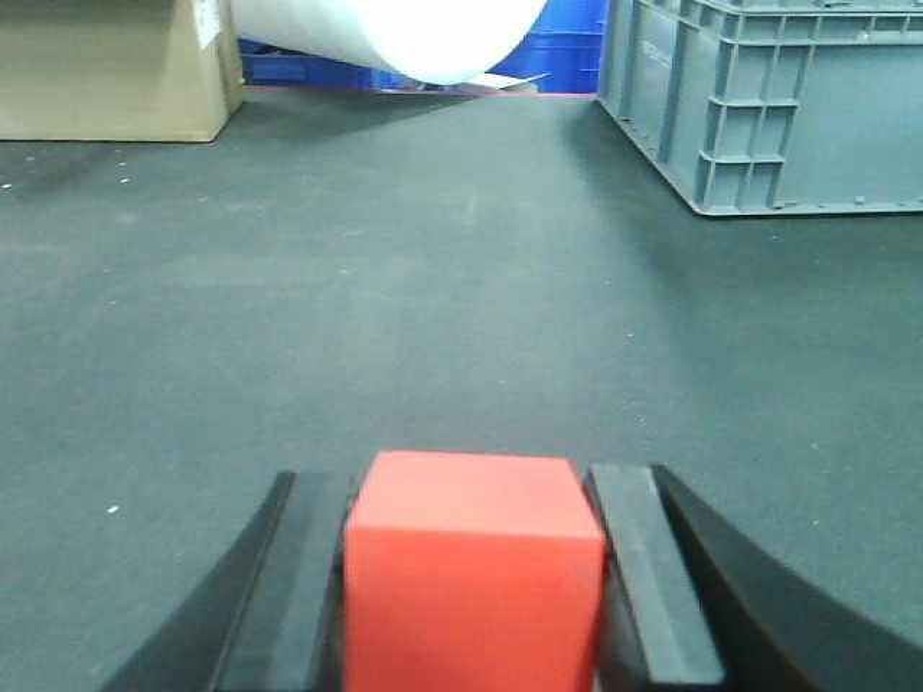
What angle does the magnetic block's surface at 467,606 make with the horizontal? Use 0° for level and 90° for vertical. 72°
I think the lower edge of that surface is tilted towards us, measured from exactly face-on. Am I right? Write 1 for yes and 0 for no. 0
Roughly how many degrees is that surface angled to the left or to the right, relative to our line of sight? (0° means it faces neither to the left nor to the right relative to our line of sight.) 0°
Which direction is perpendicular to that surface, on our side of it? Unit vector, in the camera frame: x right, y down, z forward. [-0.01, 0.27, -0.96]
